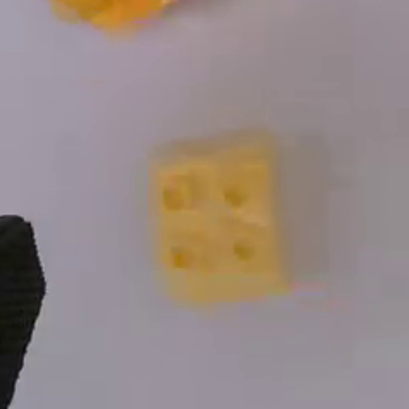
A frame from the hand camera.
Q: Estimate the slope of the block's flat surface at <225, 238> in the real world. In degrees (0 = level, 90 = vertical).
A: 6°
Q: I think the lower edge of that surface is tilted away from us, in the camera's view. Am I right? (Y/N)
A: Y
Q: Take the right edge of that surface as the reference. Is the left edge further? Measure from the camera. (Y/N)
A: Y
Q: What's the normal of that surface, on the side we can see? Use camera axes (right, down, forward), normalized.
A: [-0.16, 0.36, -0.92]
